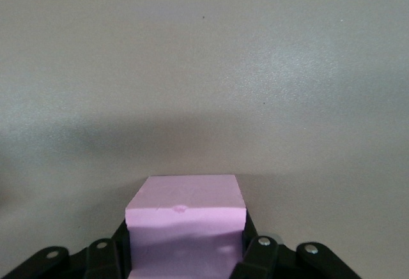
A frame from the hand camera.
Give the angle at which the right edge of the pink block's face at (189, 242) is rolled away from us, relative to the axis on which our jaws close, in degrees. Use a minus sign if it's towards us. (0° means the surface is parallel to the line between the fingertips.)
-1
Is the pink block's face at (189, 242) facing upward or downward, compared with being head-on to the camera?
Downward.
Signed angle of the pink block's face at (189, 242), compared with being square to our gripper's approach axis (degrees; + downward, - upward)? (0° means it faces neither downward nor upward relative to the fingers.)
-3
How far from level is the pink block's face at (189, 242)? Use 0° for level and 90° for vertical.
1°.
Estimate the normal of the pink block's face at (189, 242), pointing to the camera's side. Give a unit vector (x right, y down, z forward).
(-0.02, 0.11, -0.99)
